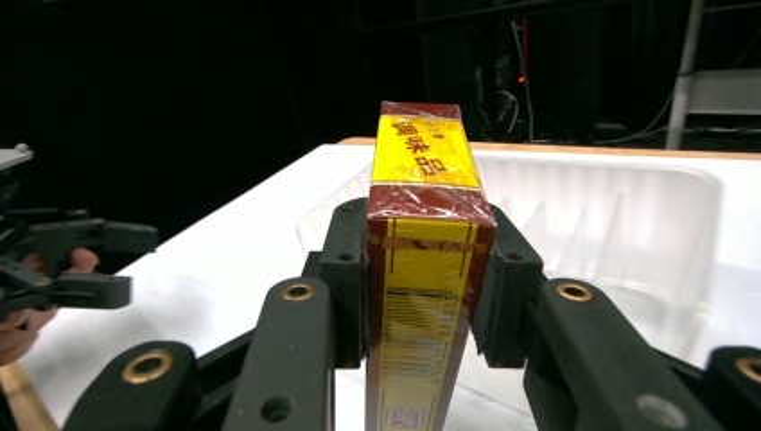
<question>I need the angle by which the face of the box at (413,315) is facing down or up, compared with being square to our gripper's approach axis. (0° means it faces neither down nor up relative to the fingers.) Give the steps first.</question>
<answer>Normal (right, down, forward): (-0.02, 0.53, -0.85)
Fingers: (-0.01, -0.31, 0.95)
Result: down by 14°</answer>
